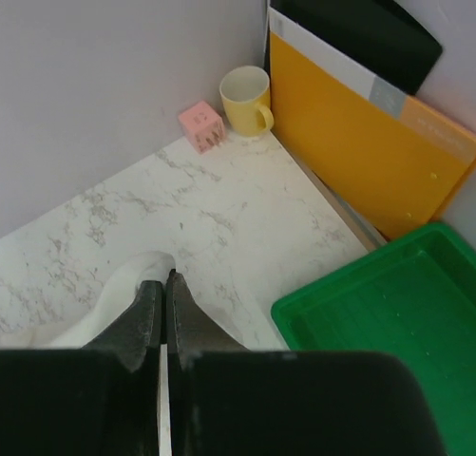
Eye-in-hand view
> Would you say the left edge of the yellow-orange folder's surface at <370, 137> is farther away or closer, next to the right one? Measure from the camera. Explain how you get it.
Normal (right, down, forward): [-0.82, 0.53, -0.24]
Result: Farther away.
